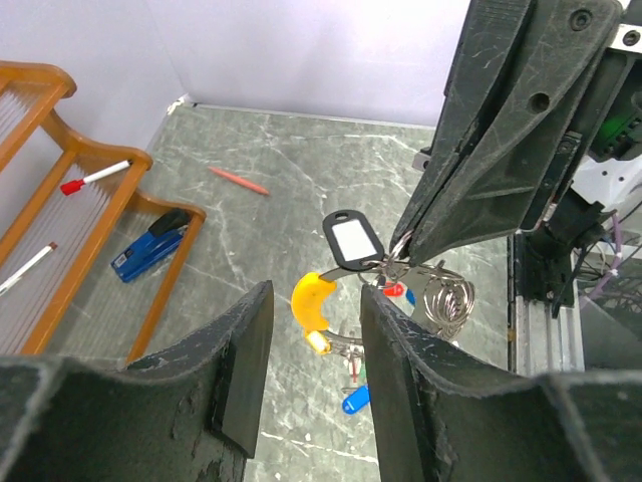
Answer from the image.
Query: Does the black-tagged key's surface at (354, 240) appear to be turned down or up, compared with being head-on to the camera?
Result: Up.
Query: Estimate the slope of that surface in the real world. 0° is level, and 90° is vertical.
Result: 22°.
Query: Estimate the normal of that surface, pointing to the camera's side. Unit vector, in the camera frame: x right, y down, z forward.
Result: x=-0.30, y=-0.72, z=-0.63
